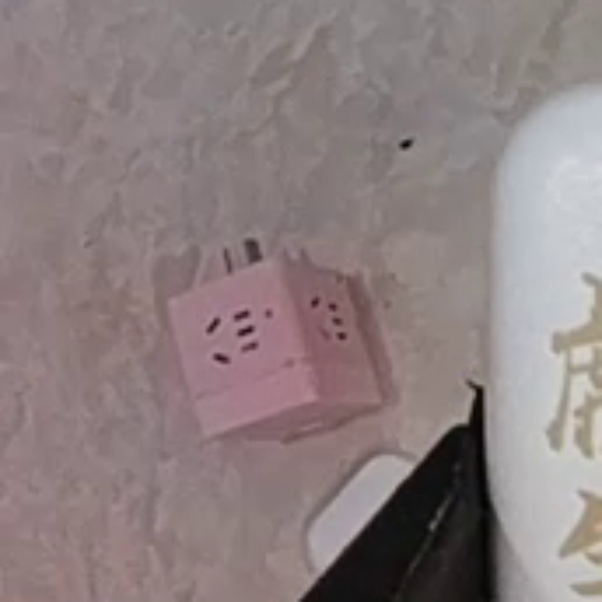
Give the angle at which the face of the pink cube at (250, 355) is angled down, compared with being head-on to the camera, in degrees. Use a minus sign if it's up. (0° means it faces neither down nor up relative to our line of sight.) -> -4
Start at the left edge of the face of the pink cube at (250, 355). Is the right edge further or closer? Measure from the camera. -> closer
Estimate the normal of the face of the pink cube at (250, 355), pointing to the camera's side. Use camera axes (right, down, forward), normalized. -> (-0.51, -0.10, -0.86)
